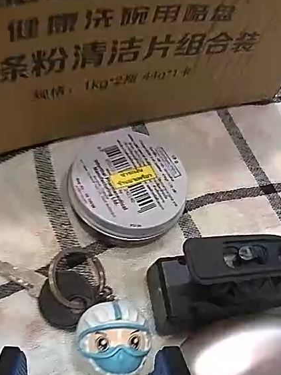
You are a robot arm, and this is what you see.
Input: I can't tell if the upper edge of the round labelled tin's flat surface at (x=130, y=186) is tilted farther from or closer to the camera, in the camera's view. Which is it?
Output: farther from the camera
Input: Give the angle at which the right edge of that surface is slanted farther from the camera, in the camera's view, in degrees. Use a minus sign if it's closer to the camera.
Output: 13
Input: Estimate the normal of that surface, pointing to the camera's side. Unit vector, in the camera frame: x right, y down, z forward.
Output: [0.22, -0.51, -0.83]
